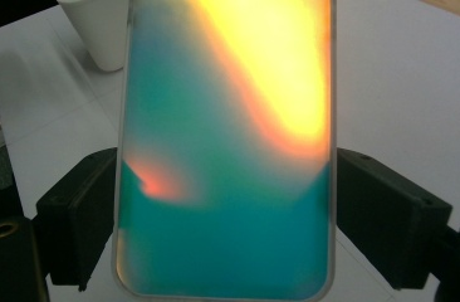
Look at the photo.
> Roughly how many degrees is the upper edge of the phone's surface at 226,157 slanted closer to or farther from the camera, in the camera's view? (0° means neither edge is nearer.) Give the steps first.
Normal (right, down, forward): x=0.12, y=-0.06, z=-0.99
Result: 2 degrees farther.
